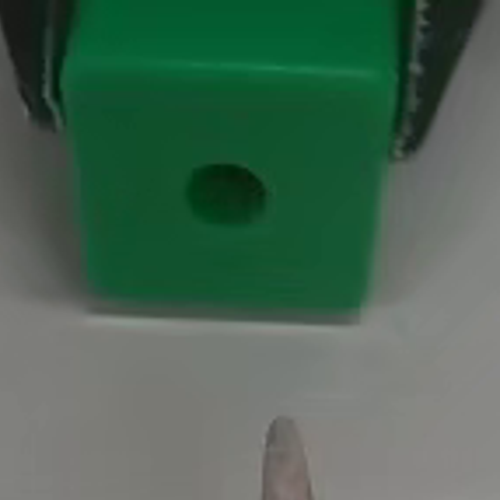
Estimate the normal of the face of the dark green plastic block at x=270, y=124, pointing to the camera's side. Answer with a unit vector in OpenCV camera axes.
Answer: [-0.07, 0.68, -0.73]
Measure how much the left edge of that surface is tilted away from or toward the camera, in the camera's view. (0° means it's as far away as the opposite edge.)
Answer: 4 deg away from the camera
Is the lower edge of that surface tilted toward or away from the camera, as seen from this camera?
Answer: away from the camera
